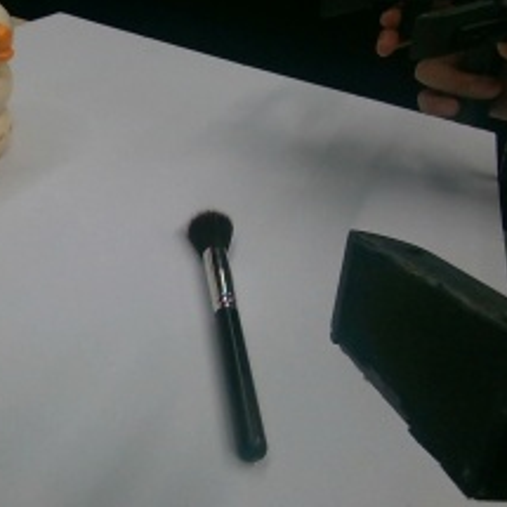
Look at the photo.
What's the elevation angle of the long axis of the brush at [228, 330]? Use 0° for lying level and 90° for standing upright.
2°
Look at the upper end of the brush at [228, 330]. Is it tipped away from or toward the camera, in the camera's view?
Away
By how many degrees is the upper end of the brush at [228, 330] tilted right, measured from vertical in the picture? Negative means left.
-11
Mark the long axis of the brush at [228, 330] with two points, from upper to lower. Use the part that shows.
[206, 212] and [253, 461]
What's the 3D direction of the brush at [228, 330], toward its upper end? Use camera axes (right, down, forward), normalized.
[-0.17, -0.68, 0.71]
